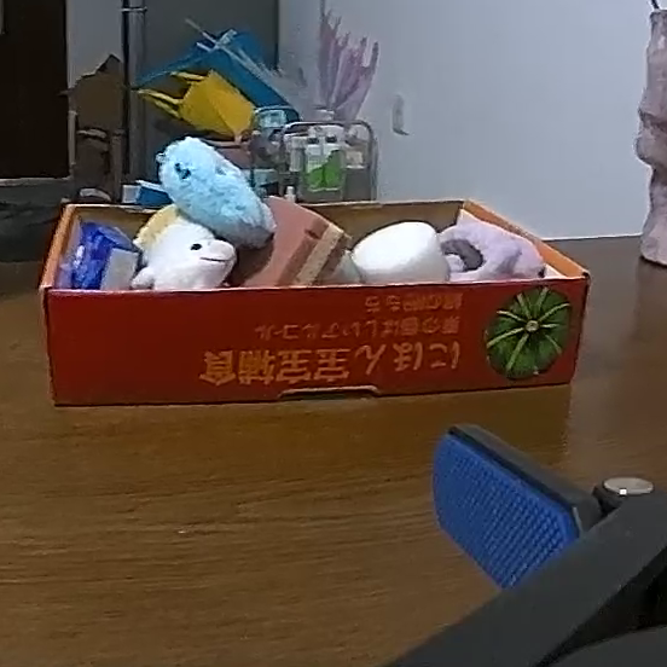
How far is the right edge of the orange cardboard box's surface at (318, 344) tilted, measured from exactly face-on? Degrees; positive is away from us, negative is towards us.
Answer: 12
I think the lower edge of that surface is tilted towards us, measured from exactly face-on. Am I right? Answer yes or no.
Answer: no
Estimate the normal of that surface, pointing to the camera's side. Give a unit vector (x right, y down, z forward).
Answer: (0.21, 0.39, -0.90)
